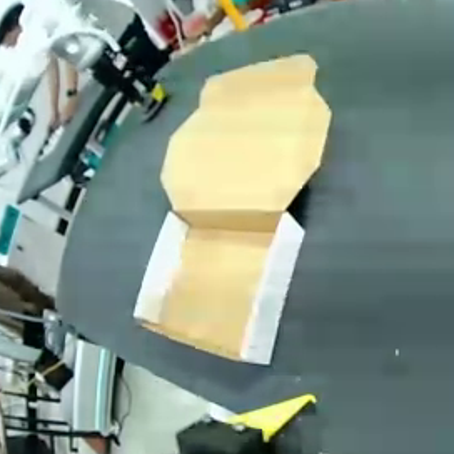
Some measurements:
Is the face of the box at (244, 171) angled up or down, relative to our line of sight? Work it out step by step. Normal (right, down, forward): (-0.69, -0.12, -0.71)
Result: Up.
